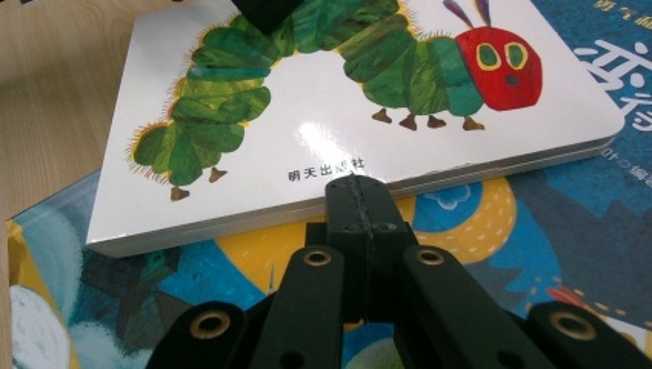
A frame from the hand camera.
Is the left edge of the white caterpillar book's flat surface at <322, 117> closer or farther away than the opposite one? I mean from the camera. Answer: Farther away
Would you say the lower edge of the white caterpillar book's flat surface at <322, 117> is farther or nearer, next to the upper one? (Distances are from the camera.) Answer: Nearer
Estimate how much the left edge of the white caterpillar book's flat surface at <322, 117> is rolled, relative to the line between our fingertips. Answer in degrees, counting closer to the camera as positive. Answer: -8
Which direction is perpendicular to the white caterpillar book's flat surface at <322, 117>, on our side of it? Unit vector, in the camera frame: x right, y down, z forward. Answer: x=-0.14, y=-0.47, z=-0.87
